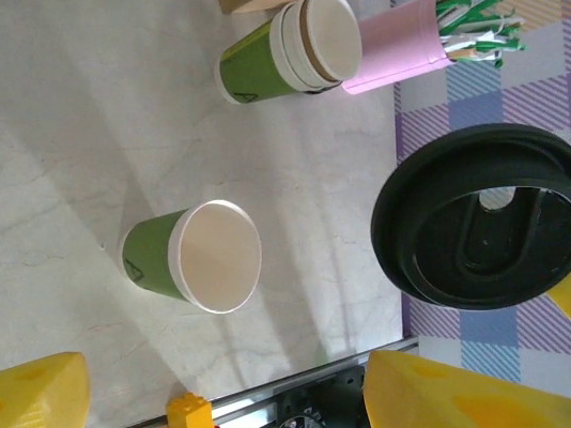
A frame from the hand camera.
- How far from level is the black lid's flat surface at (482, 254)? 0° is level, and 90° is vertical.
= 59 degrees
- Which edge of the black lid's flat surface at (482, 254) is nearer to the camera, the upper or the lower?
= upper
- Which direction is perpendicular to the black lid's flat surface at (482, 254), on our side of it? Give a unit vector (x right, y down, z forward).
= (-0.01, 0.46, -0.89)
